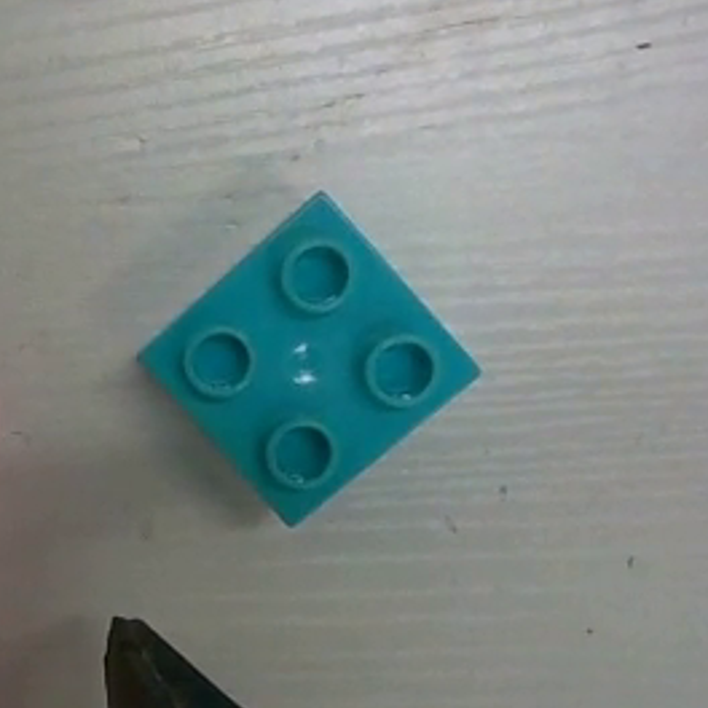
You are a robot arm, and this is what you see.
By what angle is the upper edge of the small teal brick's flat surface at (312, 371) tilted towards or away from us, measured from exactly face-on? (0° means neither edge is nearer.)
towards by 4 degrees
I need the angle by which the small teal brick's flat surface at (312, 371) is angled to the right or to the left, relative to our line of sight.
right by 4 degrees
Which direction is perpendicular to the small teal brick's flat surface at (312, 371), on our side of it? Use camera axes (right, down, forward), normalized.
[0.10, 0.05, -0.99]
